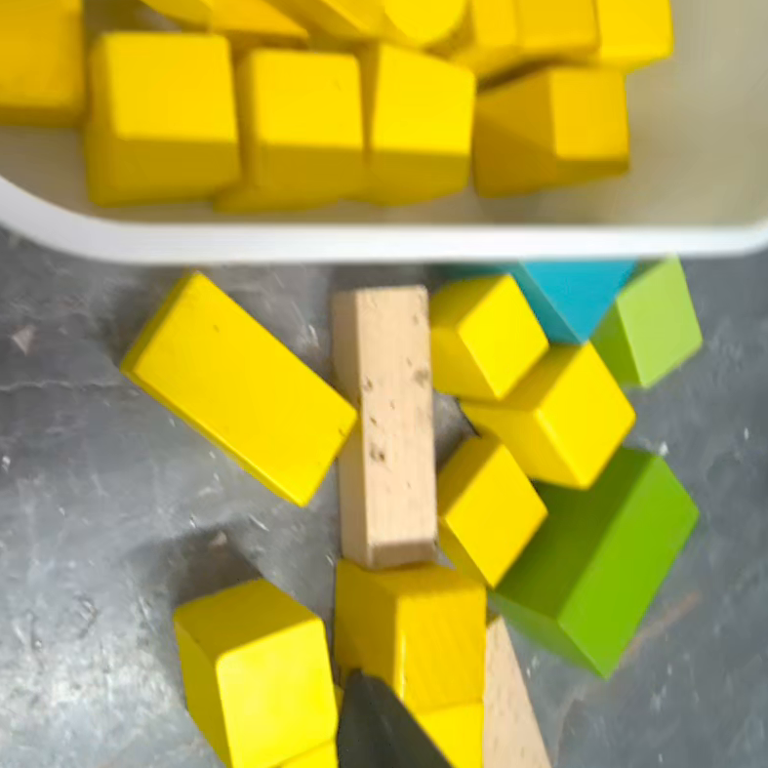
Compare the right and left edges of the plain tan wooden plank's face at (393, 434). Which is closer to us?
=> the left edge
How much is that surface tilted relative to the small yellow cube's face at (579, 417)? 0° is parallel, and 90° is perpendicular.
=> 1°
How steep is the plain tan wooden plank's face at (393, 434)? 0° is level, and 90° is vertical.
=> 1°
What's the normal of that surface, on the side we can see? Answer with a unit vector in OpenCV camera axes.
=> x=0.60, y=0.06, z=-0.80
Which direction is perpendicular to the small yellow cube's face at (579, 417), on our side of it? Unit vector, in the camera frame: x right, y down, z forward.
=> x=0.61, y=0.05, z=-0.79
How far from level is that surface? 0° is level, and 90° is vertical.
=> 1°
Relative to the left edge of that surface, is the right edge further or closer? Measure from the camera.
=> further
